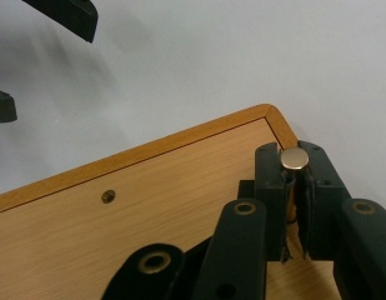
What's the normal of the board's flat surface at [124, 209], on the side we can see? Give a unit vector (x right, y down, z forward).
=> [-0.24, -0.51, -0.82]
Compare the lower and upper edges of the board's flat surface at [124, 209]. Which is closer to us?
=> the lower edge
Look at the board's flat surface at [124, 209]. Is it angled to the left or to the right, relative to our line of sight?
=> to the left
